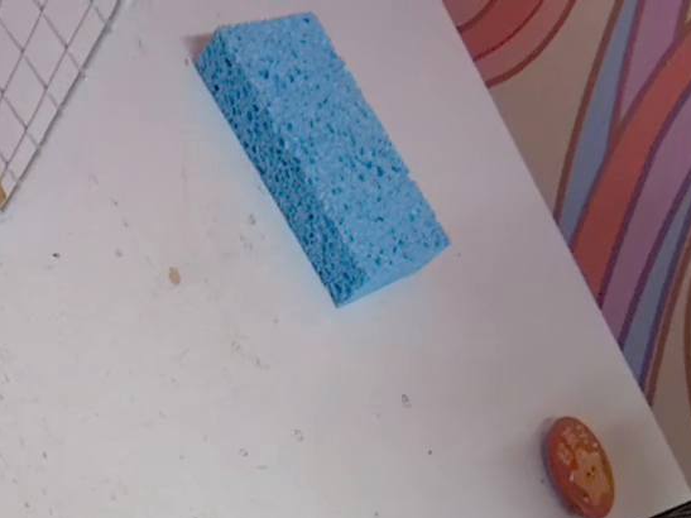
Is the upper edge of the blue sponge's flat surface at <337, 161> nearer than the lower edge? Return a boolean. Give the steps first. Normal (right, down, forward): (0.68, -0.57, -0.46)
Result: False
